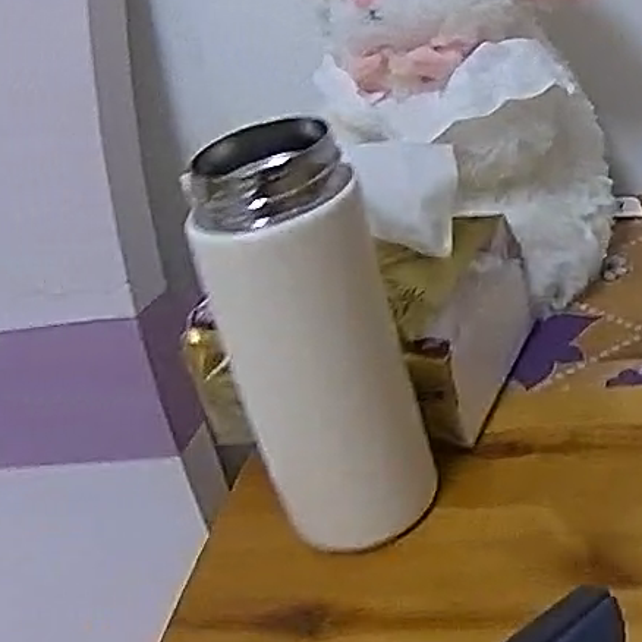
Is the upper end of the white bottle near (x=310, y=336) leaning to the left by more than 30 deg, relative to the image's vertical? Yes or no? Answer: No
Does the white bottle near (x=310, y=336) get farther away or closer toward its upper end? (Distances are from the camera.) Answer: Closer
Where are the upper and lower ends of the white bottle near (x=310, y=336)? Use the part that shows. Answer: (x=257, y=125) and (x=378, y=543)
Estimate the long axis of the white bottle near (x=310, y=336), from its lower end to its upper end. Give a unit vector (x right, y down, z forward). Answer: (-0.26, -0.87, -0.43)
